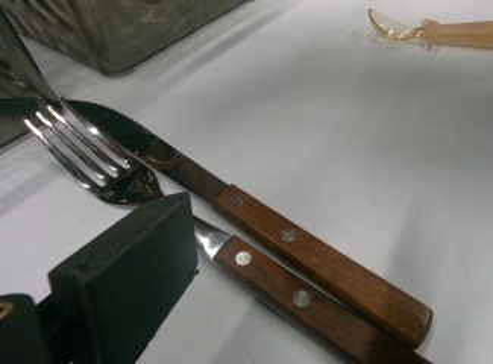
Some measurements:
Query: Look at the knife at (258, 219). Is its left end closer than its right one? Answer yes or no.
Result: No.
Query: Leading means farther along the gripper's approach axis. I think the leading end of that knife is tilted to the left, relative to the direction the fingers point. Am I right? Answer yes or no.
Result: Yes.
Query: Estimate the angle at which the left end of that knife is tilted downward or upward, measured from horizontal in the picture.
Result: 34° up.
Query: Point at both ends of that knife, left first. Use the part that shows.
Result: (70, 92) and (427, 333)
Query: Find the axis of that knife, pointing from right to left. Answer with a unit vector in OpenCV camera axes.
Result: [-0.73, -0.47, 0.49]
